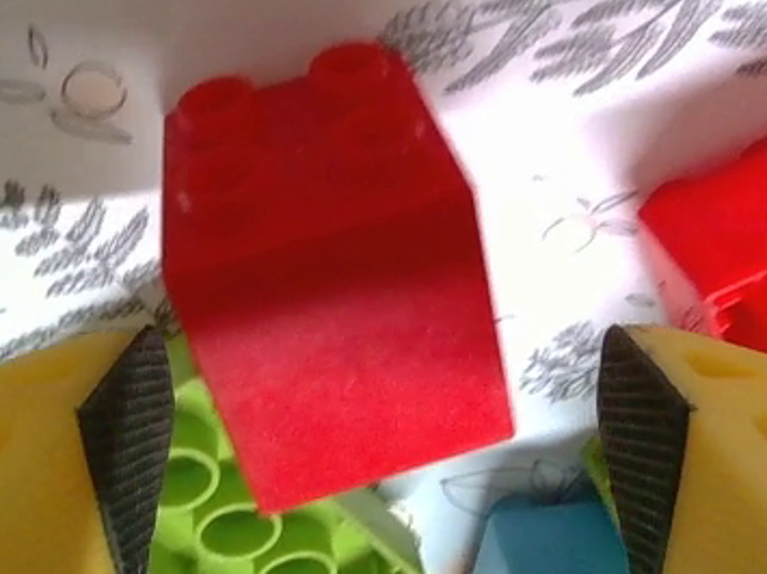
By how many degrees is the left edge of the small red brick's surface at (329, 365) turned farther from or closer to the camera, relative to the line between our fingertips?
Closer by 9°.
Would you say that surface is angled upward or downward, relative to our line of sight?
Down.
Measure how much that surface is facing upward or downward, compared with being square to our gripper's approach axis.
0°.
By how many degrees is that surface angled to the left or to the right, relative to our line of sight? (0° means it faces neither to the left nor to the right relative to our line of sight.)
Right by 10°.
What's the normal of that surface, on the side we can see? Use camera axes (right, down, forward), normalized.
x=0.17, y=0.64, z=-0.75
